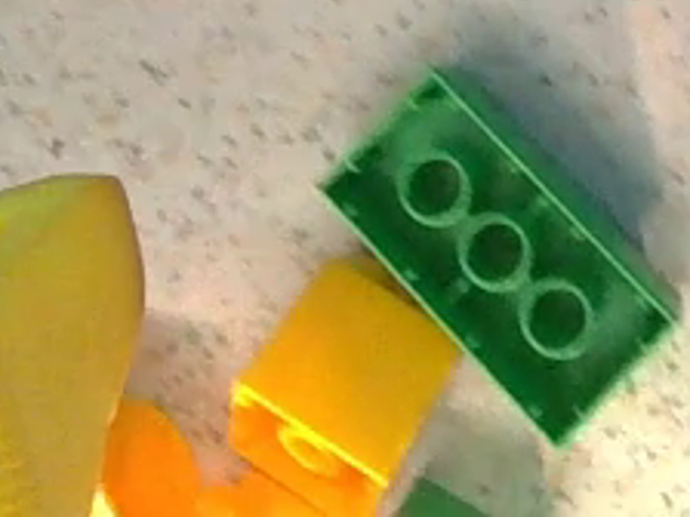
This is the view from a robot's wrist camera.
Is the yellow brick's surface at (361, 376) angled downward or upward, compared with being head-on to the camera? Up
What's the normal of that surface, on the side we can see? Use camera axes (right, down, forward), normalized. (0.09, -0.42, -0.91)
